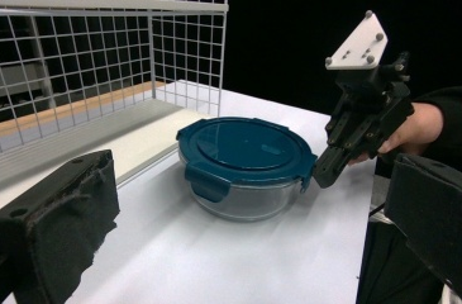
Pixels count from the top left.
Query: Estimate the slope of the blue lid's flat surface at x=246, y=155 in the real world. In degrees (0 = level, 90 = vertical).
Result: 2°.
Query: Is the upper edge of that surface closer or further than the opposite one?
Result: Further.
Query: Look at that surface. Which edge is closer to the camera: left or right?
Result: The left edge.
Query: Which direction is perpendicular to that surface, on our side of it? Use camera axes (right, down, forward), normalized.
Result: [0.09, -0.85, -0.52]
